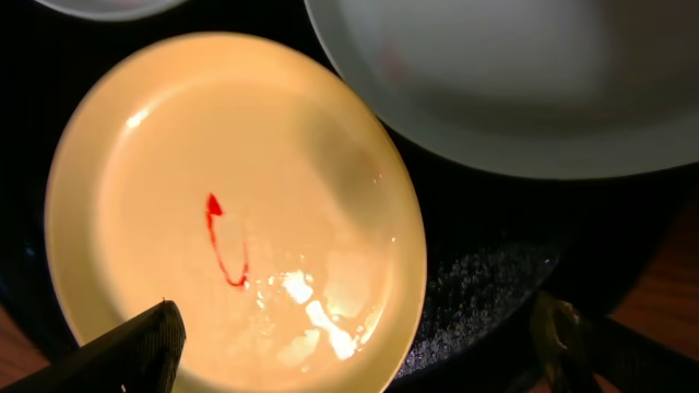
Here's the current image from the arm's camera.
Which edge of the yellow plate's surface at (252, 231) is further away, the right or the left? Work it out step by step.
Normal (right, down, forward): (-0.24, 0.11, -0.97)
Result: left

